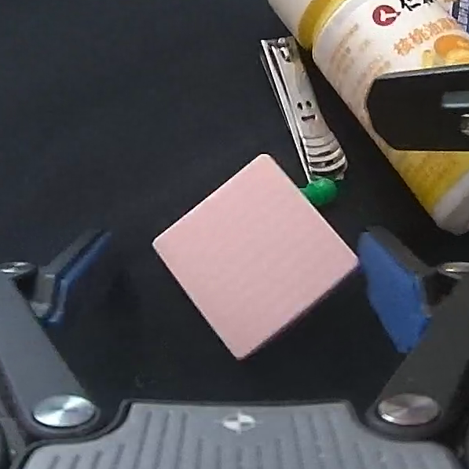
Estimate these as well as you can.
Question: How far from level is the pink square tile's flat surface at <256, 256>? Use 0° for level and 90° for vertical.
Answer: 19°

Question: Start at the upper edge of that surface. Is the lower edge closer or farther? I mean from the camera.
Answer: closer

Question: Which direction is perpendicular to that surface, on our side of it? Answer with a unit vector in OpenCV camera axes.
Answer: [-0.22, -0.22, -0.95]

